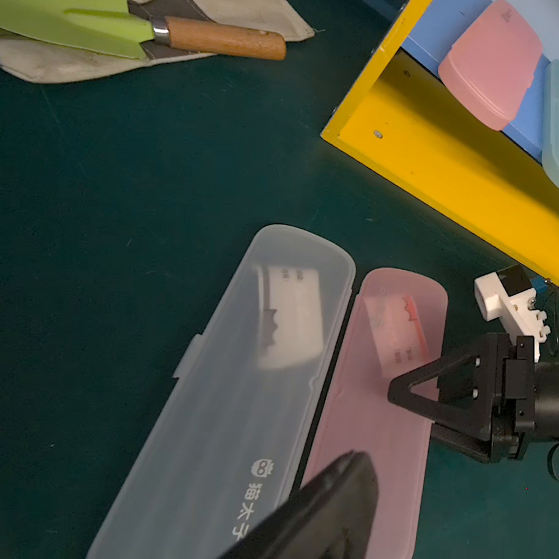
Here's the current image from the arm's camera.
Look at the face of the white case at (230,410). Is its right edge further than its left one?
Yes.
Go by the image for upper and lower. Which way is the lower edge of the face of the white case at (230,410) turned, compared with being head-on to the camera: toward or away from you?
Toward.
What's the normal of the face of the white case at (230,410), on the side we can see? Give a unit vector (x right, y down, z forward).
x=0.27, y=-0.40, z=-0.88
